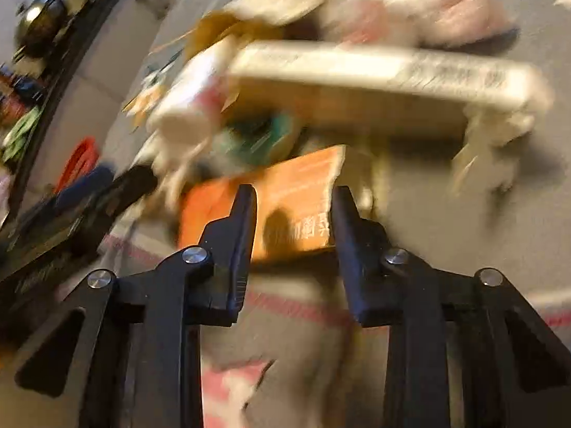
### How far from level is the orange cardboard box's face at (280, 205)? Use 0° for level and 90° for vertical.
0 degrees

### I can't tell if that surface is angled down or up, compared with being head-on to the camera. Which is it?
Up

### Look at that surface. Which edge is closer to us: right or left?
Right

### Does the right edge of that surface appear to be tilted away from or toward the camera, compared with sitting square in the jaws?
Toward

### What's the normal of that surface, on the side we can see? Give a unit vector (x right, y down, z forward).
(-0.57, -0.25, -0.78)

